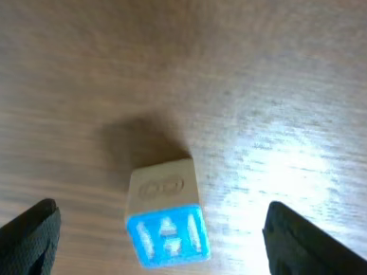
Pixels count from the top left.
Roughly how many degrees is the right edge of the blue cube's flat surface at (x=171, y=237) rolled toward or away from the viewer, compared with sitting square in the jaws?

Toward by 2 degrees

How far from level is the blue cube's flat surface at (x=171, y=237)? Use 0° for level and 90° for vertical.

3 degrees

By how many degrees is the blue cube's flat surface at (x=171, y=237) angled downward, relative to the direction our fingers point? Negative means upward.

-3

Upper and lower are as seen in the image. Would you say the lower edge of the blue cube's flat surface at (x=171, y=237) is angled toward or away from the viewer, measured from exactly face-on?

Away

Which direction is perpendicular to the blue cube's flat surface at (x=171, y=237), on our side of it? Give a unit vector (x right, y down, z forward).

[0.02, 0.47, -0.88]

